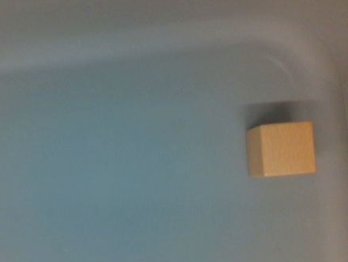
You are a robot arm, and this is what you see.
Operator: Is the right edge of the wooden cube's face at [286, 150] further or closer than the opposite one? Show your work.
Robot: Normal (right, down, forward): (0.15, -0.11, -0.98)
Result: Further.
